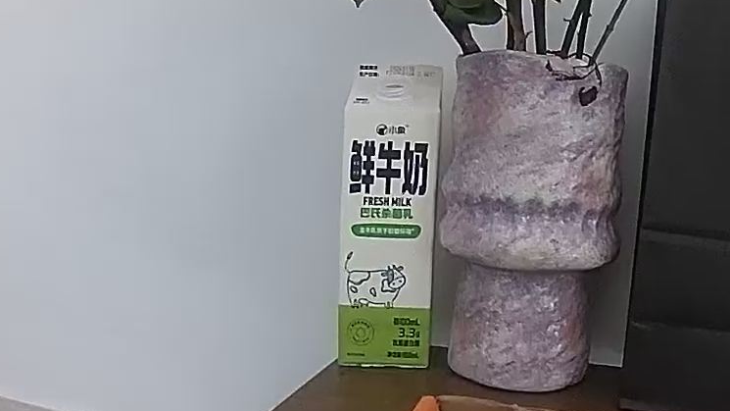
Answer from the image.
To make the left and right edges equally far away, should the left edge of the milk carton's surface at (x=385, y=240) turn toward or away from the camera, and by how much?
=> Turn it 5° toward the camera
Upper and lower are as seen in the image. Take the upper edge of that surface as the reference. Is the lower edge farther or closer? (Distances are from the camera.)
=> Farther
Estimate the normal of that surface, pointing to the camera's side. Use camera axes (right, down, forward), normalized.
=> (-0.12, 0.09, -0.99)
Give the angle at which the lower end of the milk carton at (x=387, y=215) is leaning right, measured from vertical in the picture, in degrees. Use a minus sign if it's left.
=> -4
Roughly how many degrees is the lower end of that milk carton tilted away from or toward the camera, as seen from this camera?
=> 6° away
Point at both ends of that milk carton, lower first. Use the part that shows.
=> (x=380, y=366) and (x=400, y=64)
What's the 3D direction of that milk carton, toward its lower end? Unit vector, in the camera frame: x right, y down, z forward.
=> (-0.05, 0.99, 0.09)
